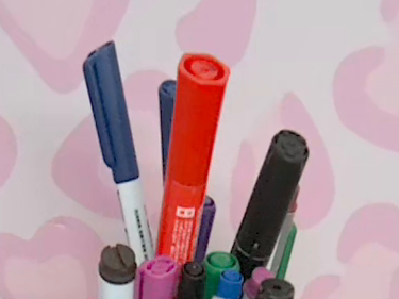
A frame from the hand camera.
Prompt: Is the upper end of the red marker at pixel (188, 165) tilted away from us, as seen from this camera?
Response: No.

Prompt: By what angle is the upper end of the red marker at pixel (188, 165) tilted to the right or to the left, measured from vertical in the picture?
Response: To the right by 8 degrees.

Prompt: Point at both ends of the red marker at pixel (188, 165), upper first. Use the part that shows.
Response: (205, 55) and (174, 262)

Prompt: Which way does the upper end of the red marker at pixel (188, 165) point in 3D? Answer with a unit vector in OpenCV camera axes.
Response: (0.17, -0.85, -0.49)

